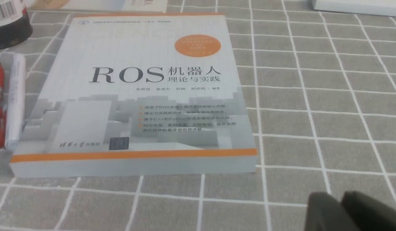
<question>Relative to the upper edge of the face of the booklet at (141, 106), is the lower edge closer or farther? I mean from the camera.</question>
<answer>Closer.</answer>
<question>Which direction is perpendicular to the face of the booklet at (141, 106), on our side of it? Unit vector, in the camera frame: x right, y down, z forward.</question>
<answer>[0.01, -0.79, -0.61]</answer>
